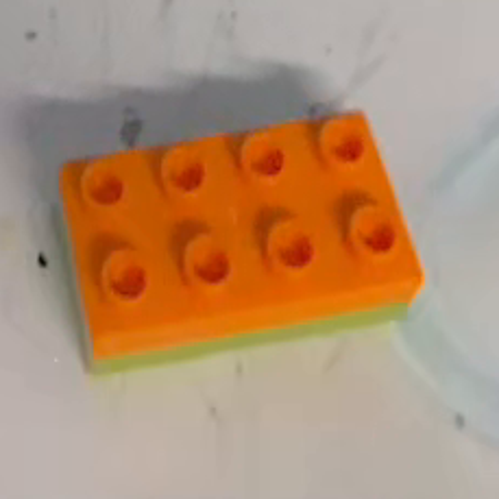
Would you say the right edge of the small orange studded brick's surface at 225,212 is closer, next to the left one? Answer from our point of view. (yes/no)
No.

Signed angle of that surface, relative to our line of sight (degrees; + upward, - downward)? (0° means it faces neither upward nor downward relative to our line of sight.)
20

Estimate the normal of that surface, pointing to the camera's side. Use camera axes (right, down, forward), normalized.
[0.15, -0.33, -0.93]

